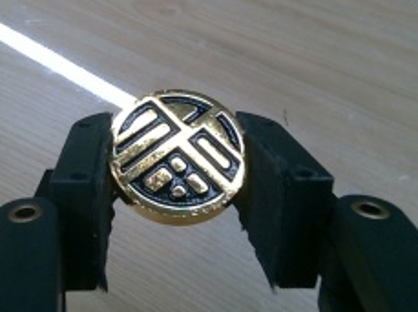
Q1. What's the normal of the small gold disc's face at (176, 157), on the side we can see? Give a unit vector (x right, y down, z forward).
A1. (0.07, -0.48, -0.88)

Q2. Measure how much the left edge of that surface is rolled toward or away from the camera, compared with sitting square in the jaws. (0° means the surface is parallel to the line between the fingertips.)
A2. 5 degrees away.

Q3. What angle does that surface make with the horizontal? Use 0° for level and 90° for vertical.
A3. 3 degrees.

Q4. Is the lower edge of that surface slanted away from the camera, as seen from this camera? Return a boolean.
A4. False

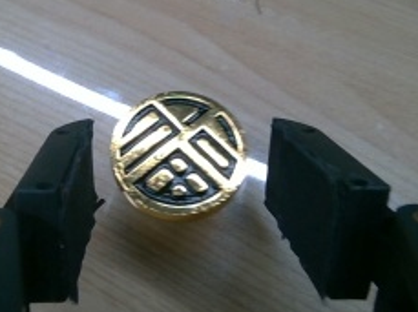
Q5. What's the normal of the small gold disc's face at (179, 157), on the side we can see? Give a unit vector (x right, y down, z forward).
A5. (0.07, -0.36, -0.93)

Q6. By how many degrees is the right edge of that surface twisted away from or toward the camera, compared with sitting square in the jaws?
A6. 4 degrees toward.

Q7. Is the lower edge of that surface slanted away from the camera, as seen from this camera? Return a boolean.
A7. False

